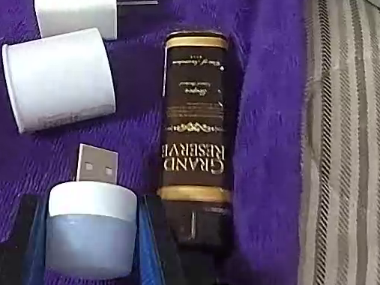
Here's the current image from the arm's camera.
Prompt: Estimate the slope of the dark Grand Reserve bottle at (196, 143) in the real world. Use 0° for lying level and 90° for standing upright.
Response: 1 deg

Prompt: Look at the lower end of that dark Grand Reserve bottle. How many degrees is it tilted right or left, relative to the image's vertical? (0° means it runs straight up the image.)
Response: 1 deg left

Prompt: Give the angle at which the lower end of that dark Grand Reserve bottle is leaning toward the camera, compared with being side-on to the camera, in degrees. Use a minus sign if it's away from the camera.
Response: 27

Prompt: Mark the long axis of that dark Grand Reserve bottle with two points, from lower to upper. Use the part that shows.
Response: (193, 256) and (195, 31)

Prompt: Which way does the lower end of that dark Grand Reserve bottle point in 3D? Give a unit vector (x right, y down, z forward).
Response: x=-0.01, y=0.90, z=-0.43

